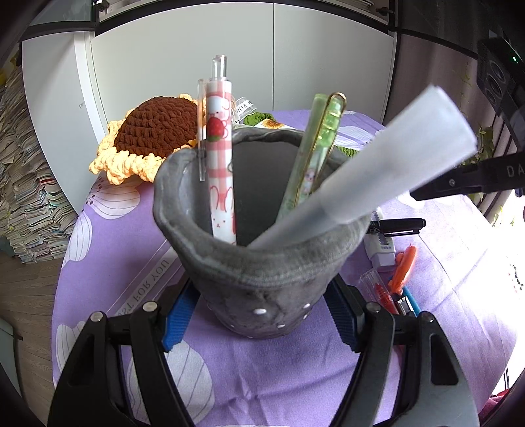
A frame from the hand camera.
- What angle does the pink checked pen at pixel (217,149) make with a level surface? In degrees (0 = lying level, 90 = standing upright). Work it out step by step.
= Ends: upper (218,55); lower (224,244)
Axis, lower to upper (right, down, forward): [0.01, -0.92, -0.39]
Up: [0.00, -0.70, -0.72]
Result: 67 degrees
